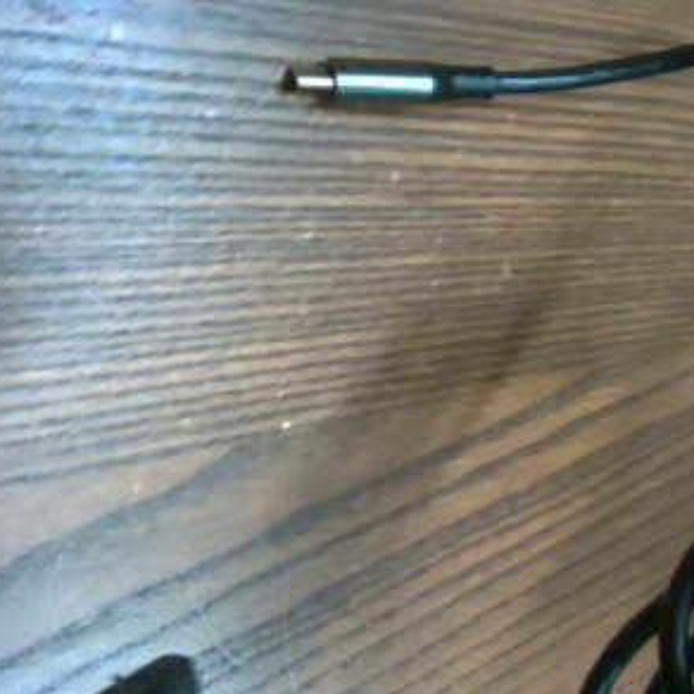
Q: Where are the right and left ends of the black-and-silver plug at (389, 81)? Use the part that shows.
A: (493, 83) and (281, 79)
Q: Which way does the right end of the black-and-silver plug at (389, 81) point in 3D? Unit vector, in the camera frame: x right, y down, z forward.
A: [0.91, -0.17, 0.37]
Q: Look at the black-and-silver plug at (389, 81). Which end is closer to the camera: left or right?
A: left
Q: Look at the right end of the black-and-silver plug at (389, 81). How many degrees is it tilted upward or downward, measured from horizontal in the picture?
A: down by 1°
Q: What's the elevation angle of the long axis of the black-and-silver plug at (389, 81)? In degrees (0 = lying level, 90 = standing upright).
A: 2°
